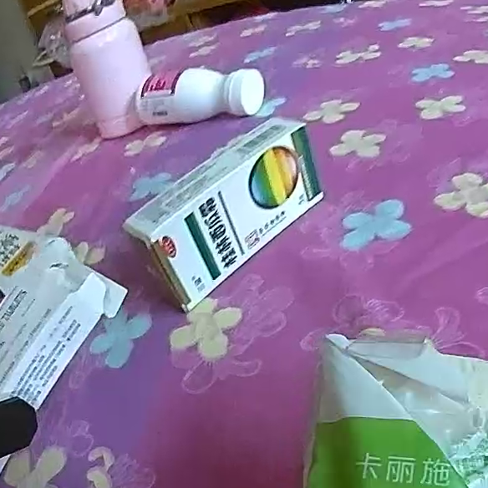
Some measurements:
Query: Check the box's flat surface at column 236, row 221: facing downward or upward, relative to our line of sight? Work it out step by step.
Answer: Normal (right, down, forward): (0.62, 0.28, -0.73)
Result: downward
